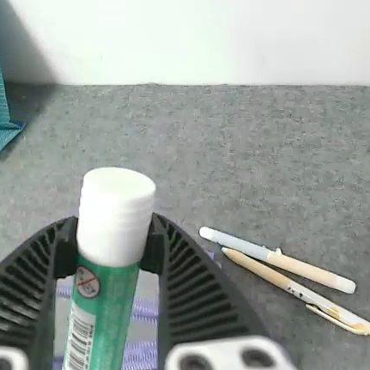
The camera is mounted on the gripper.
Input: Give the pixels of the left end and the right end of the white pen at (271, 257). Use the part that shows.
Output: (199, 229) and (354, 289)
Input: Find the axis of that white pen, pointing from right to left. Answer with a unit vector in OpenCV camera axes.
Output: (-0.86, -0.27, 0.44)
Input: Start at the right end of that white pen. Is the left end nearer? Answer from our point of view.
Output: no
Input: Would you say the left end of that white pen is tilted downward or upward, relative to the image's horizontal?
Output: up
